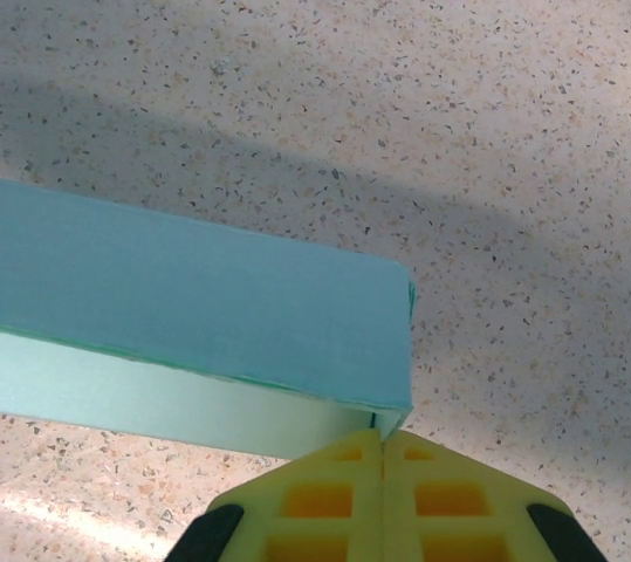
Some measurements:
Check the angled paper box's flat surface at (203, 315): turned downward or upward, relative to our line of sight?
Upward.
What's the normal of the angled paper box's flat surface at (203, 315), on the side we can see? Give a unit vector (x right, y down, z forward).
[0.10, -0.61, -0.79]
